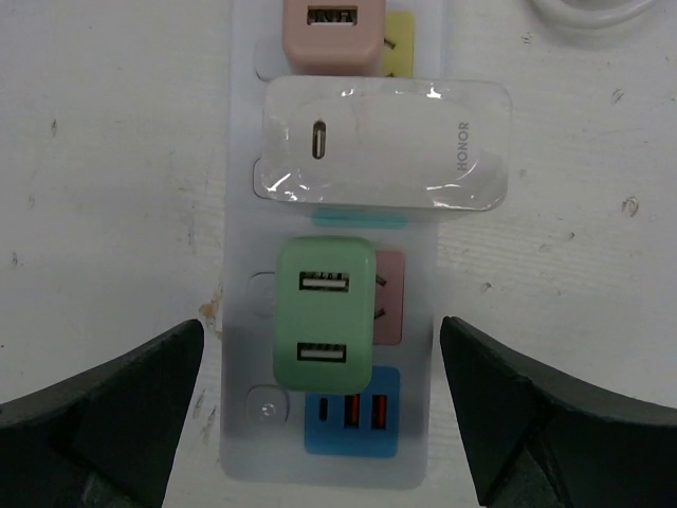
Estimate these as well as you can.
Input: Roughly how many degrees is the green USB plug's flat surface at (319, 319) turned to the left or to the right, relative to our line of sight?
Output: left by 7°
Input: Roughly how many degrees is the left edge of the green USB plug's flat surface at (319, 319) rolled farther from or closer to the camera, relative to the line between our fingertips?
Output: farther by 4°
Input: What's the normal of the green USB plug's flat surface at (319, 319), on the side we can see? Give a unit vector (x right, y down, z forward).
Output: x=-0.07, y=0.03, z=-1.00
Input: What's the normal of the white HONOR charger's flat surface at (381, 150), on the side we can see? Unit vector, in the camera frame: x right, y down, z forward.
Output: x=-0.05, y=-0.01, z=-1.00
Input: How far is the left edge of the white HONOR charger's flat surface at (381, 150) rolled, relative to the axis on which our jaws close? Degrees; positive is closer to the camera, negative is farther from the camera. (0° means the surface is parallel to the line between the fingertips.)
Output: -3
